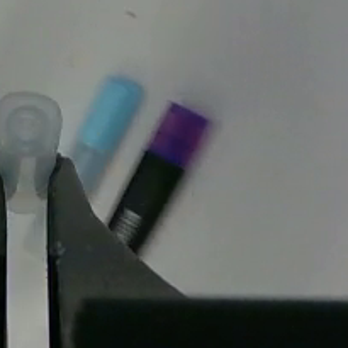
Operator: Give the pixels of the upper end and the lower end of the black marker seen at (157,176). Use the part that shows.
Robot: (192,110) and (121,243)
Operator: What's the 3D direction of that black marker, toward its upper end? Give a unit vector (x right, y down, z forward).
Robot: (0.47, -0.88, 0.03)
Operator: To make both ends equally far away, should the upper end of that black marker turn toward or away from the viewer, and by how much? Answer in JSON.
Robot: {"turn": "toward", "degrees": 1}
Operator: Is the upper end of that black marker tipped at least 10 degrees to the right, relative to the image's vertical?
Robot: yes
